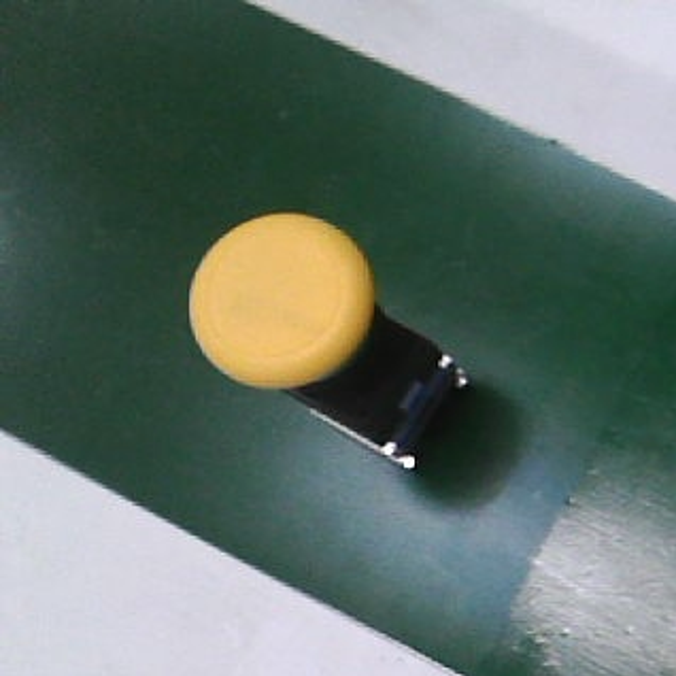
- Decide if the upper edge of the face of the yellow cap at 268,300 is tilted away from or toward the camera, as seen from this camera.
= away from the camera
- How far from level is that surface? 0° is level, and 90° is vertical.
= 2°
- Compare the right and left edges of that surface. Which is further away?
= the left edge
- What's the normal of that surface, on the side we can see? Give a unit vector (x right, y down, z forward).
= (-0.32, -0.30, -0.90)
